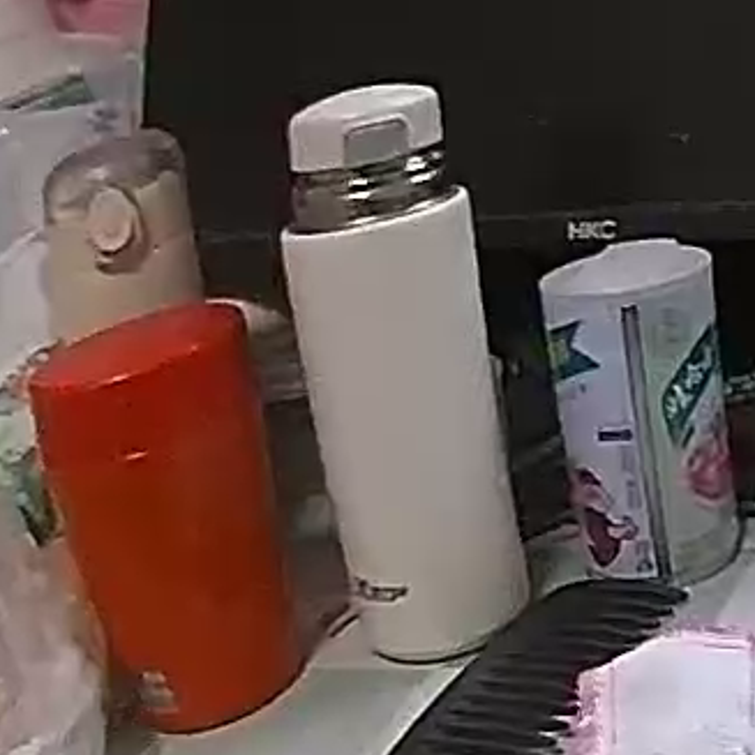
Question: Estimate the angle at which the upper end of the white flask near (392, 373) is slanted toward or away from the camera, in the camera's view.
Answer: 14 deg toward

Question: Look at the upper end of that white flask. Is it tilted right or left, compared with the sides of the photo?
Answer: left

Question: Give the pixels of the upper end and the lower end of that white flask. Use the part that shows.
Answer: (352, 89) and (455, 655)

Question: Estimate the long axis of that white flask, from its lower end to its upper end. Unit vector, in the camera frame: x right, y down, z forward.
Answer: (-0.22, -0.95, -0.24)

